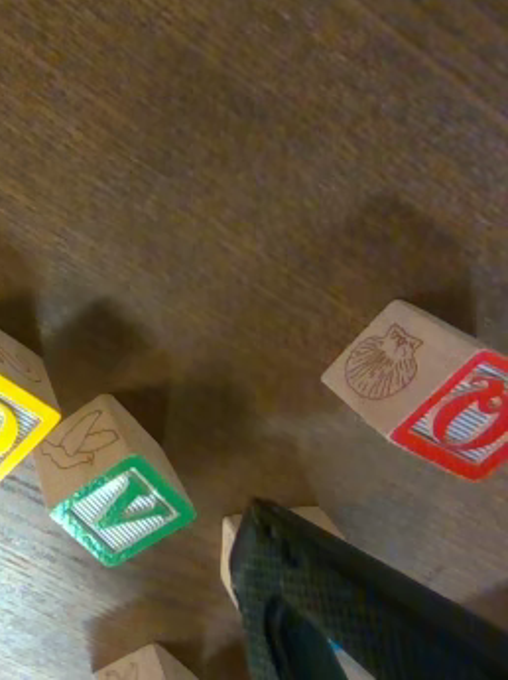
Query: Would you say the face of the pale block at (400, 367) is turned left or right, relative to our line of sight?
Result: Left.
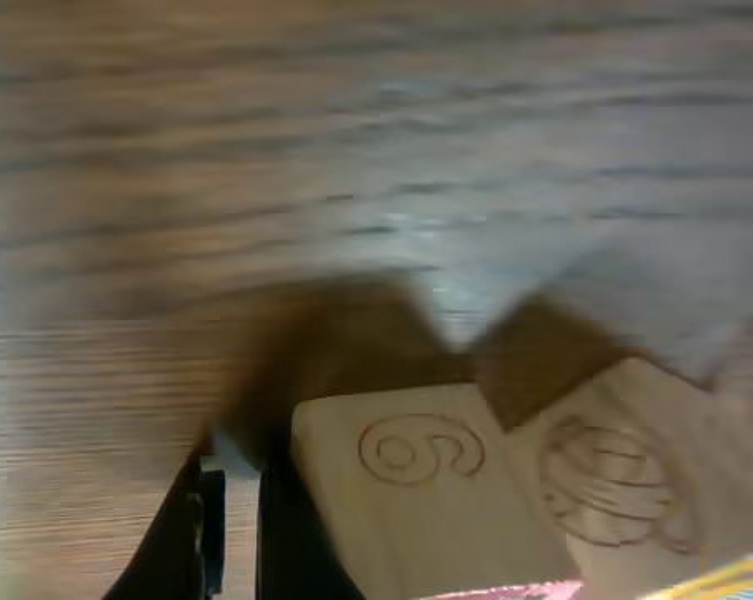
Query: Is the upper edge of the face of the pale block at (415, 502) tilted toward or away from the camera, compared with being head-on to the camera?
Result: Away.
